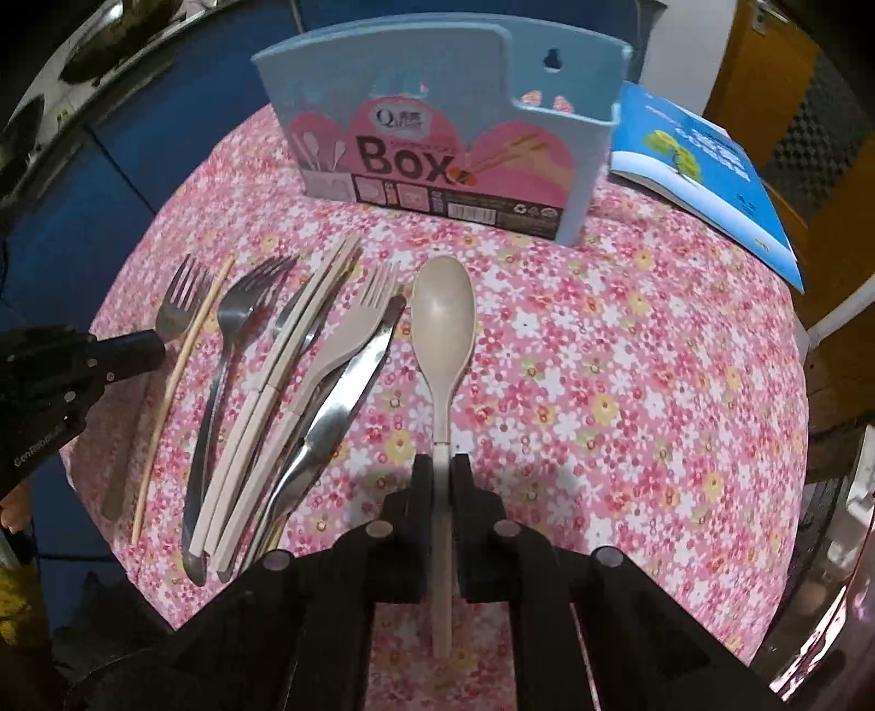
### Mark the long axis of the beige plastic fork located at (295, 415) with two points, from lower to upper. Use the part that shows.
(213, 570) and (397, 268)

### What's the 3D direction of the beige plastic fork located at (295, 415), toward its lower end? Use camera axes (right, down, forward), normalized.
x=-0.50, y=0.81, z=-0.30

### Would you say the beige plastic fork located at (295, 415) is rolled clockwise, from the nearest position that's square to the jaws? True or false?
True

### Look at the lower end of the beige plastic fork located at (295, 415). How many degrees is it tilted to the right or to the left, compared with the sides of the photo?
To the left by 31 deg

